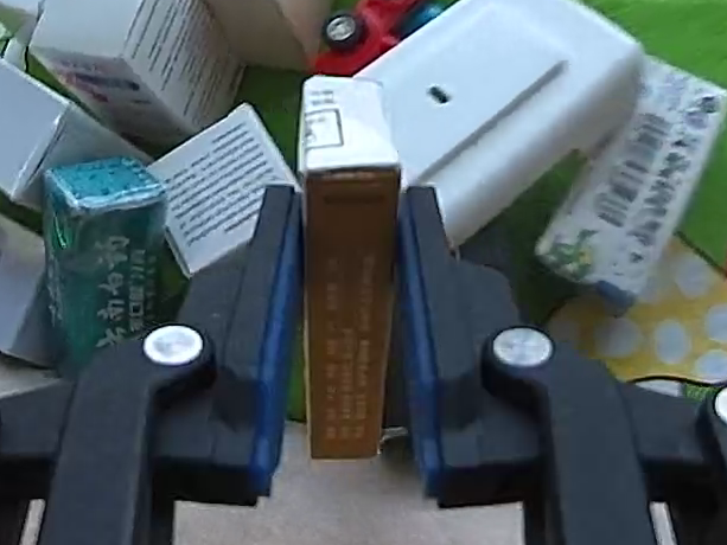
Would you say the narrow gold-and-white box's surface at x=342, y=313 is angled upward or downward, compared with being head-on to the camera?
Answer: Downward
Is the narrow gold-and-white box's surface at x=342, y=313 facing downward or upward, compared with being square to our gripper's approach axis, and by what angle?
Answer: 7 degrees downward
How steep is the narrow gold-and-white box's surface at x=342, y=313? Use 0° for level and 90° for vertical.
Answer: 59 degrees
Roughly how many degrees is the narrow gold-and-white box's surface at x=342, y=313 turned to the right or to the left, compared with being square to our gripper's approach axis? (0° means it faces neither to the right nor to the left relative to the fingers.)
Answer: 3 degrees to the right
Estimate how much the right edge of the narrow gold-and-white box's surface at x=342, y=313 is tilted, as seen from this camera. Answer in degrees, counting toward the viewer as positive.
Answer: -4
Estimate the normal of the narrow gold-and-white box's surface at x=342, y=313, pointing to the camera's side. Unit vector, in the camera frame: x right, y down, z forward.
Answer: (0.07, 0.67, -0.74)
